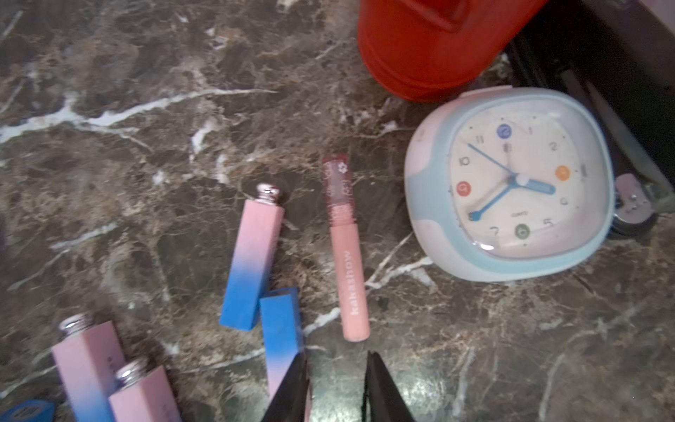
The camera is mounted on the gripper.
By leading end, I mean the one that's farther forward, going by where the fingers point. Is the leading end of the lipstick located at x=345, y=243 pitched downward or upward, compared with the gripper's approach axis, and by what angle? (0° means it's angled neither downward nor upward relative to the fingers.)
up by 54 degrees

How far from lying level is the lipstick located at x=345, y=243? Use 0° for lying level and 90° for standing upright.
6 degrees

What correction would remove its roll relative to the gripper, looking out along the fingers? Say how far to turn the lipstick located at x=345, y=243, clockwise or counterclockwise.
turn it CW by 9 degrees

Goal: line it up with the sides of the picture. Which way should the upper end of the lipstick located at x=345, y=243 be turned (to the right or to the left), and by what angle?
turn it right by 7 degrees

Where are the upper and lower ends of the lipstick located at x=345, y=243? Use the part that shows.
x=335, y=154 and x=357, y=341

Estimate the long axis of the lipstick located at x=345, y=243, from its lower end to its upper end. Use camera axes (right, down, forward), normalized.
(-0.12, -0.98, 0.17)

